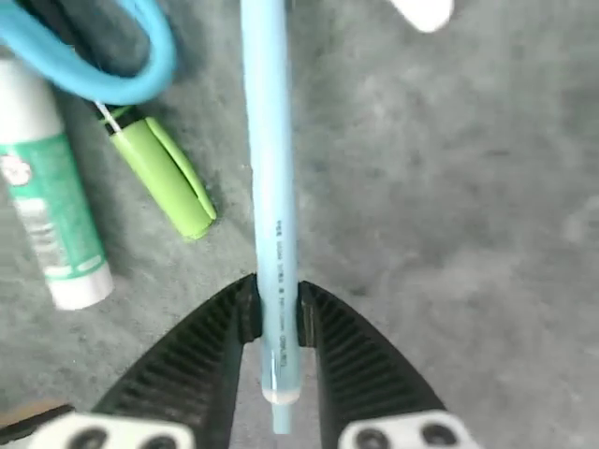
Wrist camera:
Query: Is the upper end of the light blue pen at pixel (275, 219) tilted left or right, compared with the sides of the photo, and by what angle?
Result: Left by 3°.
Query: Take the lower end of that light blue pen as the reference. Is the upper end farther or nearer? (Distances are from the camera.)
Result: Nearer.
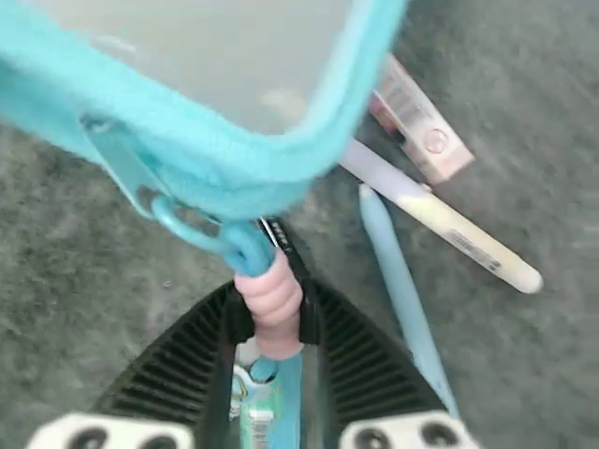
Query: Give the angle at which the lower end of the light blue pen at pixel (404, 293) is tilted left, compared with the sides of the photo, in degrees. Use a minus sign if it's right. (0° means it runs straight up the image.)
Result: -20
